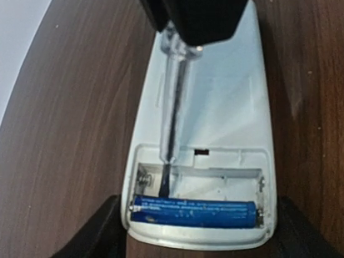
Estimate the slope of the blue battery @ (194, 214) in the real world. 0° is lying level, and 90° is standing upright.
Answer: 36°
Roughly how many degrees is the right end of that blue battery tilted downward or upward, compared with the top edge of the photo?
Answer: Down by 3°
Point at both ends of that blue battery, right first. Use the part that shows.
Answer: (257, 215) and (131, 208)
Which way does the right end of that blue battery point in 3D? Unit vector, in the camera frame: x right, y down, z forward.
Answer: (0.99, 0.06, -0.12)
